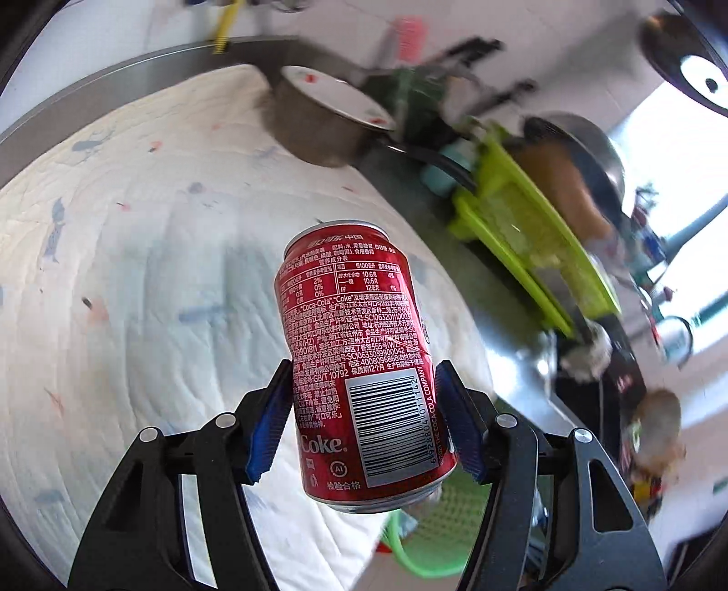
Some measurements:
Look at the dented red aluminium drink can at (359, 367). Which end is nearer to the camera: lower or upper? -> lower
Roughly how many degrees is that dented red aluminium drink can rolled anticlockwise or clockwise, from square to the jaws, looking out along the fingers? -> 12° anticlockwise
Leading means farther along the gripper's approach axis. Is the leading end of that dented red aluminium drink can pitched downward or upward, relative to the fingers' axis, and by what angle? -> 49° up
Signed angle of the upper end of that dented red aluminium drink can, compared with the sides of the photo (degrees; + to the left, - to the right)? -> 9
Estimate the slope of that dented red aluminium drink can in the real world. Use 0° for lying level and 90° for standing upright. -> 0°
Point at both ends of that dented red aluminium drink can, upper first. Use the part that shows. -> (337, 220) and (385, 511)
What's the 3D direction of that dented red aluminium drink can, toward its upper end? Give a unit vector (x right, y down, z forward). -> (-0.16, -0.90, 0.42)
